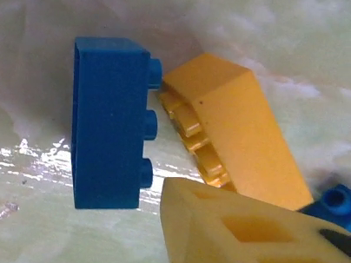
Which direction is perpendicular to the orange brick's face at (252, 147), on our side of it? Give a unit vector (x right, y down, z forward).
x=0.26, y=0.39, z=-0.88
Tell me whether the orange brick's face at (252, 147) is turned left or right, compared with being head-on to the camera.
Right.
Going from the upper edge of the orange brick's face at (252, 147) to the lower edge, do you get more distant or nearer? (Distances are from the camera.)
More distant.
